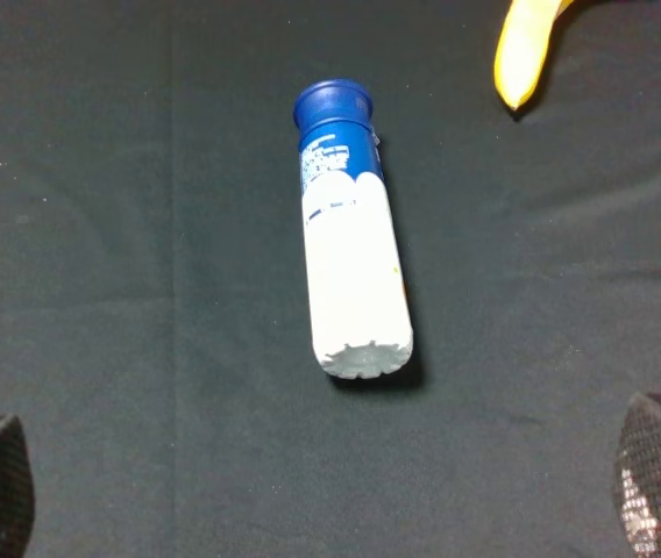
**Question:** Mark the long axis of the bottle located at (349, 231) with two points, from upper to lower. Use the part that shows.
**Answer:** (328, 80) and (369, 378)

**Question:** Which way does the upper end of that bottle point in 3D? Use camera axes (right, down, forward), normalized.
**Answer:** (-0.10, -0.88, 0.47)

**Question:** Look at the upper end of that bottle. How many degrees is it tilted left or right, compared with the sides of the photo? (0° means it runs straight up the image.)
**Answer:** 8 deg left

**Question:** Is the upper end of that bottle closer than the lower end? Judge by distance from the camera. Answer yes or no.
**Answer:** no

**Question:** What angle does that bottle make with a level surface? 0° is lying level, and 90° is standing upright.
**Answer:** 3 deg

